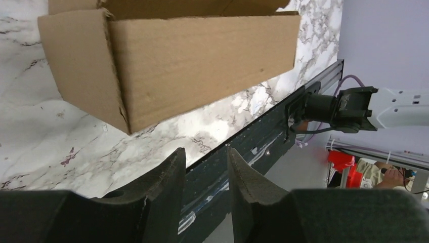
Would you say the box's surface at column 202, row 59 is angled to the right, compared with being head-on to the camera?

yes

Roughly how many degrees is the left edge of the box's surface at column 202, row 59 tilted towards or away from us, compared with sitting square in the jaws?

towards by 50°

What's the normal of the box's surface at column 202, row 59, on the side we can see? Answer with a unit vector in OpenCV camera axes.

x=0.76, y=0.26, z=-0.59

